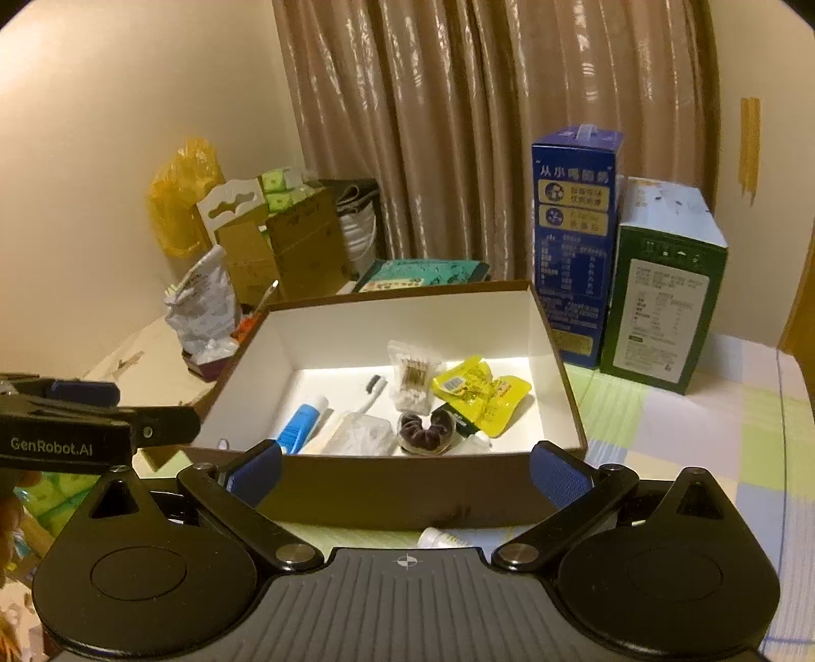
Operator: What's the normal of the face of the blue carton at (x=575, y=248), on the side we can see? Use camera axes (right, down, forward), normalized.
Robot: [-0.54, 0.55, -0.64]
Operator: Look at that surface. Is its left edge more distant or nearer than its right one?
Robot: more distant
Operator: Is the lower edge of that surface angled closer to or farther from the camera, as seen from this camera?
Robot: farther
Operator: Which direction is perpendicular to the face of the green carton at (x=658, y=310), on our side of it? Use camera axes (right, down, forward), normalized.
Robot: [-0.55, 0.54, -0.63]
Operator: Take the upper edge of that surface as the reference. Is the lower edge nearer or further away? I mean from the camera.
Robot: further away
